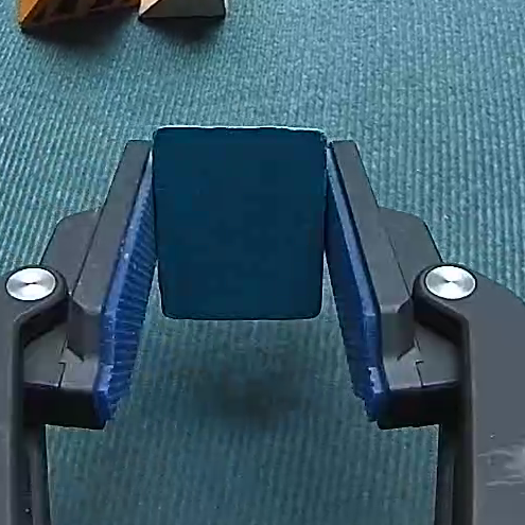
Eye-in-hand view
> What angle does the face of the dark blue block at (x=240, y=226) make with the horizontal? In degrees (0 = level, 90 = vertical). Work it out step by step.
Normal (right, down, forward): [0.01, 0.45, -0.89]
Up: [-0.08, -0.31, -0.95]
Result: 45°
